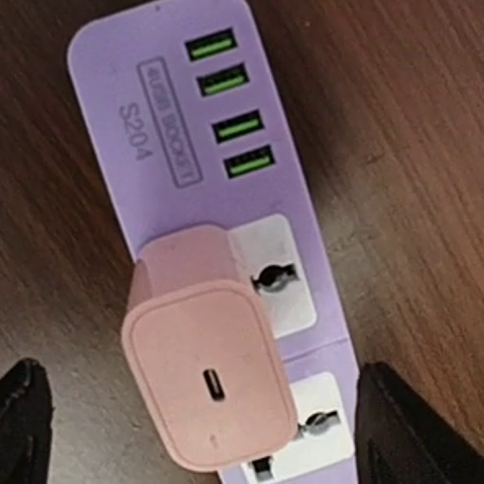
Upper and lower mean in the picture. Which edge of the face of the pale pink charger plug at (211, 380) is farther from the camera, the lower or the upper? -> Lower
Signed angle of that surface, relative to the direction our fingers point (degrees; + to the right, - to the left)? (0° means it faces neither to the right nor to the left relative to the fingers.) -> 3
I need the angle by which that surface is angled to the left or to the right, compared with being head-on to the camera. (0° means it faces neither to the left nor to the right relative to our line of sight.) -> 5 degrees right
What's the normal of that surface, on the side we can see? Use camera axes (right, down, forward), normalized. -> (0.12, 0.28, -0.95)
